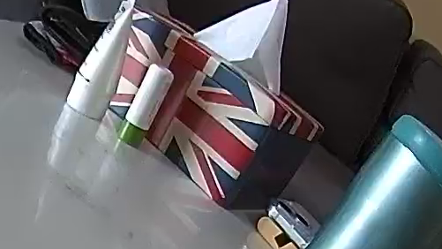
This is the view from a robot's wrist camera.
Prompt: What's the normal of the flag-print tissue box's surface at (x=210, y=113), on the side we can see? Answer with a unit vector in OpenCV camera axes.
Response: [-0.45, -0.06, -0.89]

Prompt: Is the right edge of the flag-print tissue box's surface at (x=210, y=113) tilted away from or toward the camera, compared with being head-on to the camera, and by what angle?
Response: Toward the camera by 28 degrees

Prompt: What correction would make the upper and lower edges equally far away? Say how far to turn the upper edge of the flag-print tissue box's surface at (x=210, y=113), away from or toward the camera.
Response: Turn it toward the camera by 4 degrees

